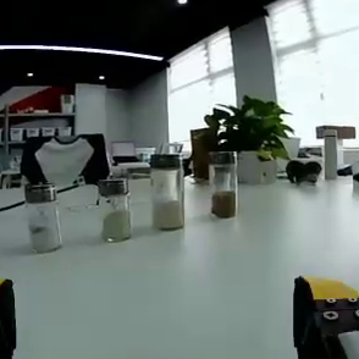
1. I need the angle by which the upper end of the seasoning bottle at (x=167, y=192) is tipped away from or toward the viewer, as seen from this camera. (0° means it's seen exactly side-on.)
9 deg toward
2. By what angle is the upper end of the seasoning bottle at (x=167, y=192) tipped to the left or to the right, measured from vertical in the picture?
4 deg left
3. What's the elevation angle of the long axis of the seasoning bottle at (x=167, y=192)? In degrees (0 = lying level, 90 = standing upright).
88 deg
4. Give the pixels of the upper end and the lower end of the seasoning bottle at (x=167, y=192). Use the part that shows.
(x=164, y=154) and (x=169, y=229)
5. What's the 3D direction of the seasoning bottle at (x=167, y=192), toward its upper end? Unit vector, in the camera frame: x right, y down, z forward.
(-0.06, -0.99, -0.11)
